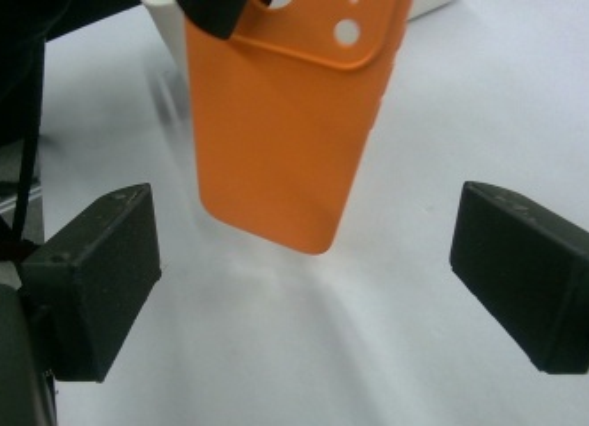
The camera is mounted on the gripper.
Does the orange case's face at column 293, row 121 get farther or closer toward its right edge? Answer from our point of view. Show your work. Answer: Normal (right, down, forward): x=-0.23, y=0.70, z=-0.68
Result: Closer.
